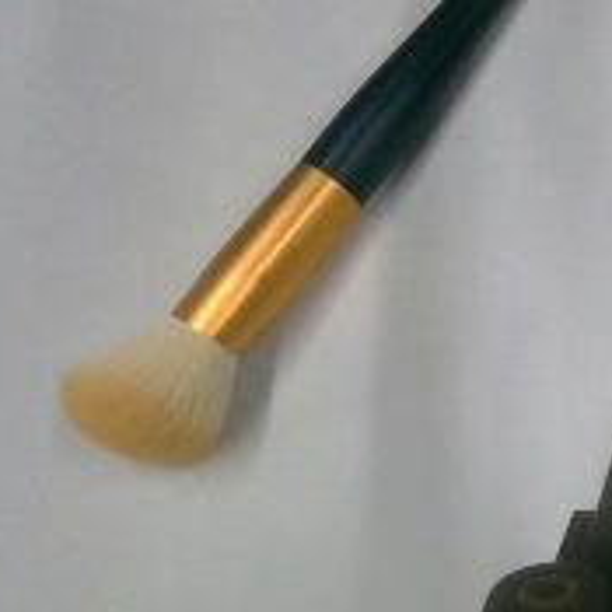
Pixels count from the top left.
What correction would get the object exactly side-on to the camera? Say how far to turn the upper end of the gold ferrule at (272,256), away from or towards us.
Turn it towards us by 10°
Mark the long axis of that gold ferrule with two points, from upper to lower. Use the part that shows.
(335,181) and (206,335)
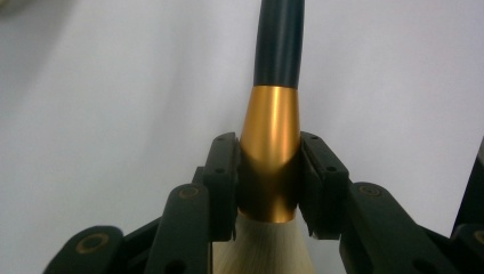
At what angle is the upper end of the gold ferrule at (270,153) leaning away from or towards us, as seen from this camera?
Towards us by 6°
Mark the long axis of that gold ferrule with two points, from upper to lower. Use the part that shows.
(275,86) and (264,221)
